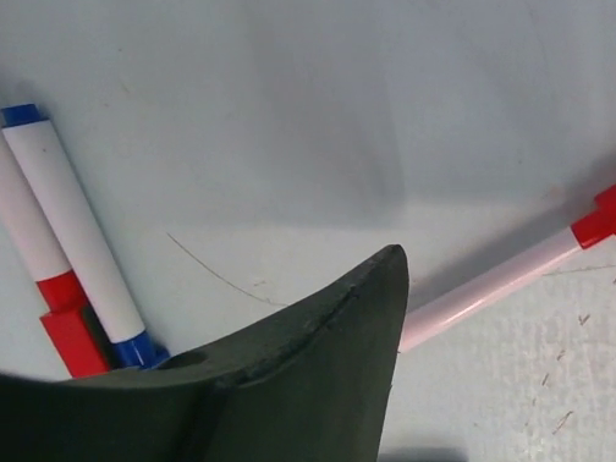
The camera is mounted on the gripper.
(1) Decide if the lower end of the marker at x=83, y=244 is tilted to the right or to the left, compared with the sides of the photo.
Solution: Right.
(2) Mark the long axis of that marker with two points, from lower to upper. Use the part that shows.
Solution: x=145, y=370 and x=13, y=106
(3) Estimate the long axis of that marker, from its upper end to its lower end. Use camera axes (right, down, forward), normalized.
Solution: [0.34, 0.93, 0.17]
